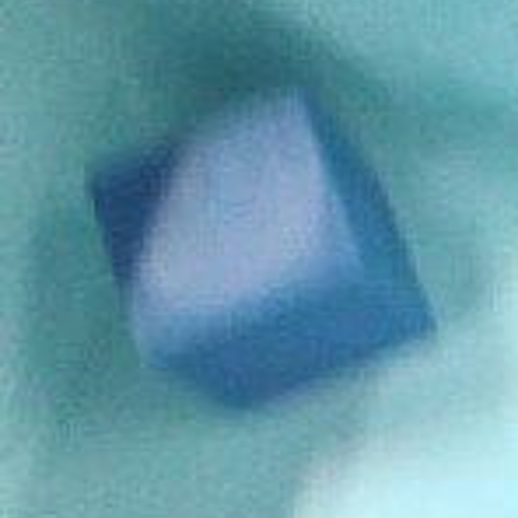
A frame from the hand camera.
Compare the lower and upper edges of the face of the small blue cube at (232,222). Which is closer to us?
Lower

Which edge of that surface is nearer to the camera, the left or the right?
Right

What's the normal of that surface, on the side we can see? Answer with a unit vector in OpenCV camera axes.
(-0.39, -0.37, -0.84)

